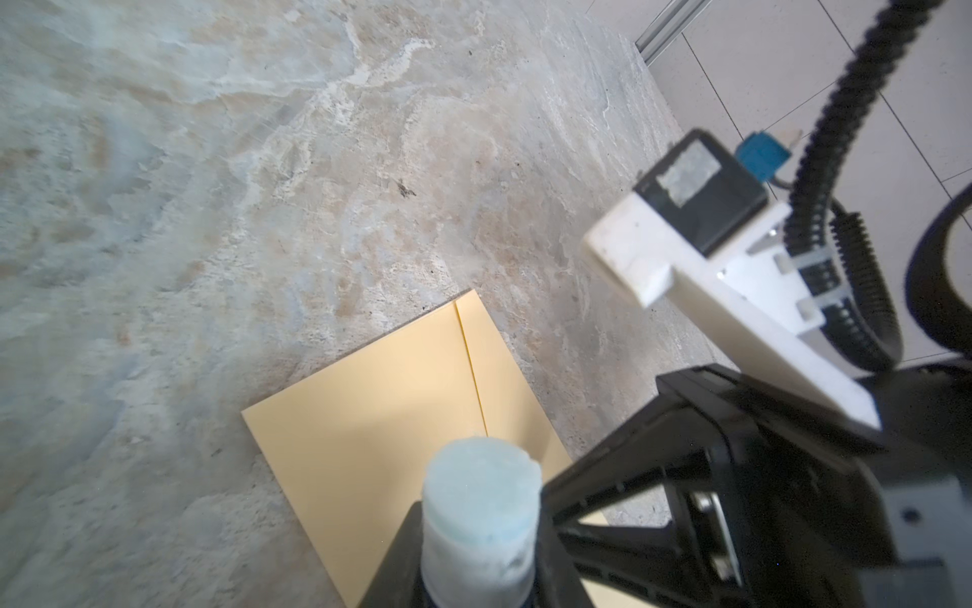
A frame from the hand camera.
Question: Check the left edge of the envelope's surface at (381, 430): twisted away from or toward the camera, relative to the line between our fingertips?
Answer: Toward the camera.

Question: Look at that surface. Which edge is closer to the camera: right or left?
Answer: The left edge.

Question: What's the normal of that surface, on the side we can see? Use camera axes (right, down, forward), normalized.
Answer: x=0.55, y=-0.40, z=-0.74

